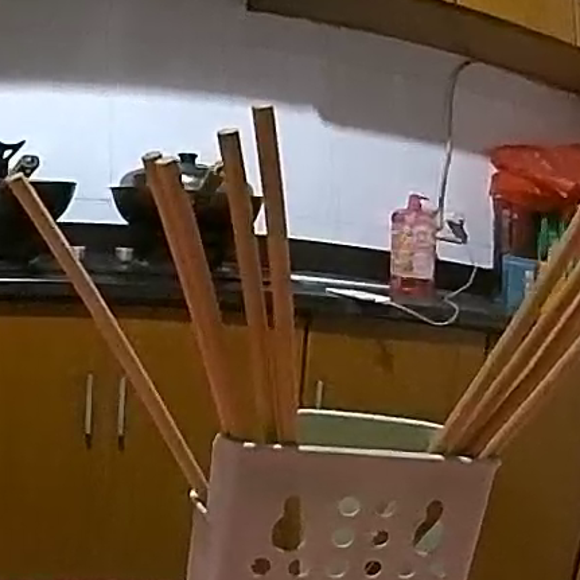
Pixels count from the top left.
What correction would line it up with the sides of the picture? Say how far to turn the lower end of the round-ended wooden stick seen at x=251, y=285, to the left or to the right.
Turn it to the left by 7 degrees.
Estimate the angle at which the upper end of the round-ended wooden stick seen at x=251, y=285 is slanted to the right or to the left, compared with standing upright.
To the left by 11 degrees.
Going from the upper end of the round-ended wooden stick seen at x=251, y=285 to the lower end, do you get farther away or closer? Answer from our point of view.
Farther away.
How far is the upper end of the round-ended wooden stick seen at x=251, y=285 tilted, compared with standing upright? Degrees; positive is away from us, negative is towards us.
-21
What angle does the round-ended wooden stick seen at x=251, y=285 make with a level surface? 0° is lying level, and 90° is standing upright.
67 degrees.
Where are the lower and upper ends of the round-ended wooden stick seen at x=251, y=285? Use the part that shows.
x=267, y=442 and x=228, y=129
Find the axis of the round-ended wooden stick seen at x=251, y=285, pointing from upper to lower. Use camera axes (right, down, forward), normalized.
(0.07, 0.91, 0.40)
